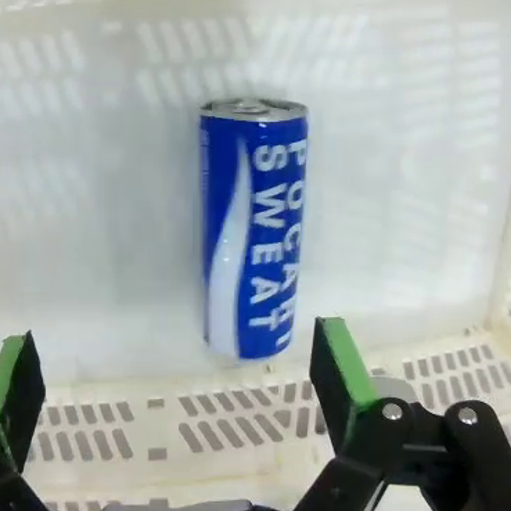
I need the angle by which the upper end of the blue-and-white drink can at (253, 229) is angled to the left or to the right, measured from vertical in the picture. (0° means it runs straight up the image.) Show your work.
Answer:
Ends: upper (254, 98); lower (246, 360)
Result: 2 degrees to the right.
